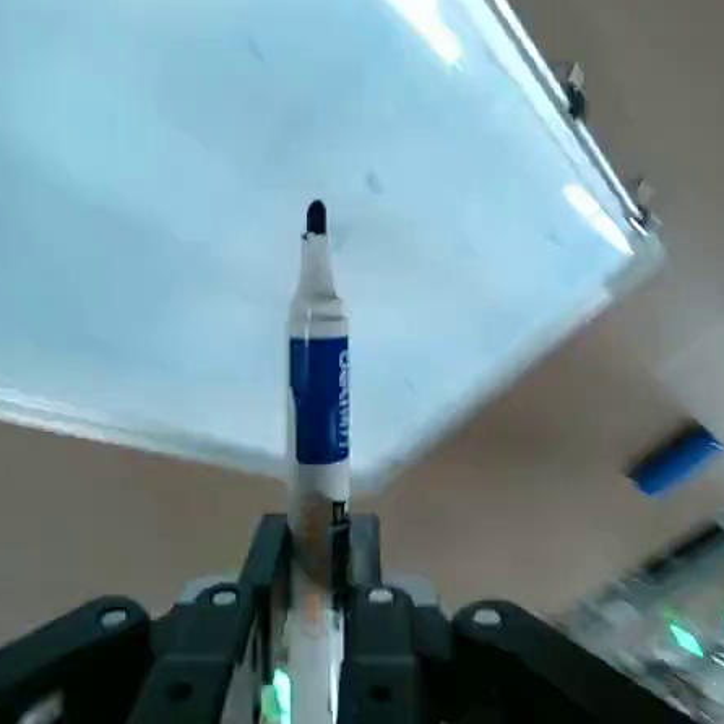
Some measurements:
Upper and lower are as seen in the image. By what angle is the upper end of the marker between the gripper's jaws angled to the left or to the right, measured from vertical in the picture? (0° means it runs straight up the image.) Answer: 0°
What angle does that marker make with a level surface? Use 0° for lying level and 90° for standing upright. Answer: 42°
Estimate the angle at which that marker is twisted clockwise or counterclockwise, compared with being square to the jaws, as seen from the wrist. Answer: 1° CW
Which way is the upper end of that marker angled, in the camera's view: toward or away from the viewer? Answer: toward
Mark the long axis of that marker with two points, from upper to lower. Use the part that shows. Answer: (318, 202) and (318, 722)
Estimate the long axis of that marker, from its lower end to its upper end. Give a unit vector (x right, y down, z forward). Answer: [0.01, -1.00, -0.09]
